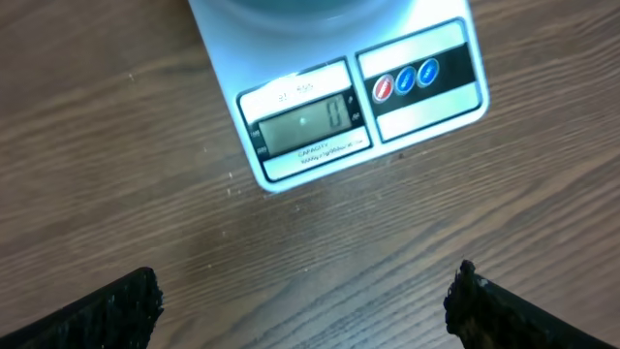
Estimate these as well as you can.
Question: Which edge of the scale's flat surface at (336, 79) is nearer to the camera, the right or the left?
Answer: The left edge

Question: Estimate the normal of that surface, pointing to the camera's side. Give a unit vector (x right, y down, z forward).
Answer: x=0.08, y=0.16, z=-0.98

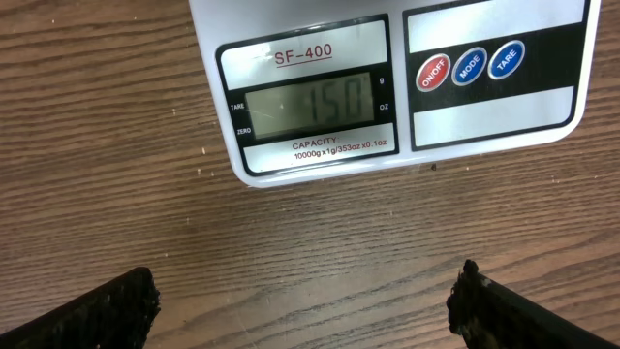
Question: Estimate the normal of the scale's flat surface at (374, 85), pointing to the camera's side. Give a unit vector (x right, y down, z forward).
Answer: x=-0.02, y=0.35, z=-0.94

